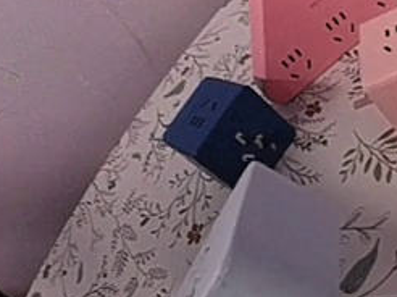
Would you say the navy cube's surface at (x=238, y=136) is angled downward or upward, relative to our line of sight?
Down.

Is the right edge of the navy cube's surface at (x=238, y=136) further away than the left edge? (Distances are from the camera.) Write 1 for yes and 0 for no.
1

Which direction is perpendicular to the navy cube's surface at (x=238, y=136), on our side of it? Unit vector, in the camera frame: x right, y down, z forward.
x=0.42, y=0.24, z=-0.87

